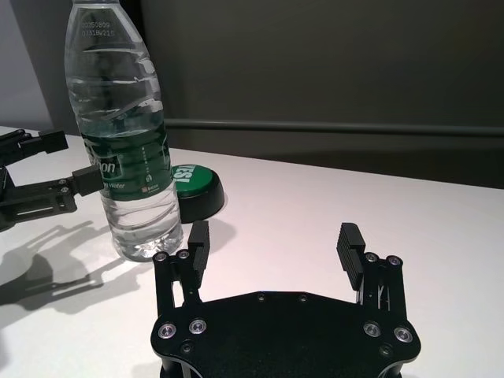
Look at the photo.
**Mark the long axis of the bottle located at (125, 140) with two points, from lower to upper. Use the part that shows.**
(153, 258) and (91, 0)

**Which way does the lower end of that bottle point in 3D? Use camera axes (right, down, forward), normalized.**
x=0.04, y=0.88, z=0.47

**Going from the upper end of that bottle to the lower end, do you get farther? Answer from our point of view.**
yes

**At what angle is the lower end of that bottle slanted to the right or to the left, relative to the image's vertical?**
14 degrees right

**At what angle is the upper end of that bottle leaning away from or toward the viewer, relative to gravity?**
2 degrees away

